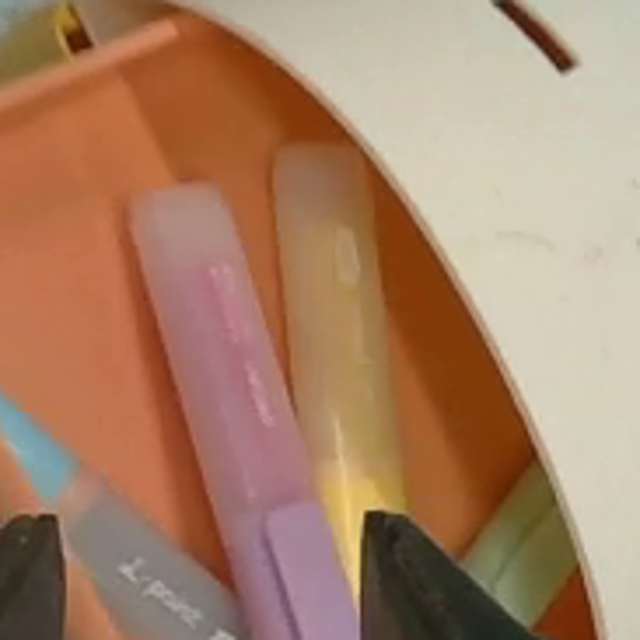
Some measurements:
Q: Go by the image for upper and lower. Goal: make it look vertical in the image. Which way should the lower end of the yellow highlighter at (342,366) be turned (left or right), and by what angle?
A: Turn it left by 7 degrees
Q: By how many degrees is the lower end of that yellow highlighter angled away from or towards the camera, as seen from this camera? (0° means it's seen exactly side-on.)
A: Towards by 11 degrees
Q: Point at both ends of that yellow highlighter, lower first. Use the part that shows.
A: (369,591) and (315,142)
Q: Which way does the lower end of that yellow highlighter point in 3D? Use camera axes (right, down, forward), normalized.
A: (0.12, 0.97, -0.23)
